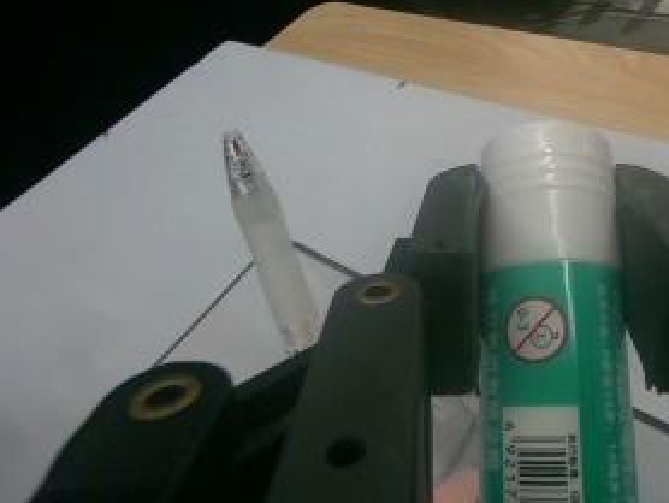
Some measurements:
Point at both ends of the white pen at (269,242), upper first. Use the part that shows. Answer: (228,132) and (308,347)
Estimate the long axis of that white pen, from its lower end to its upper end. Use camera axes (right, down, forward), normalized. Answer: x=-0.30, y=-0.91, z=-0.27
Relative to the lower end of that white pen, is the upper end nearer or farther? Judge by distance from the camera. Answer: nearer
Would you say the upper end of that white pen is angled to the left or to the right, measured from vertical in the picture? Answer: left
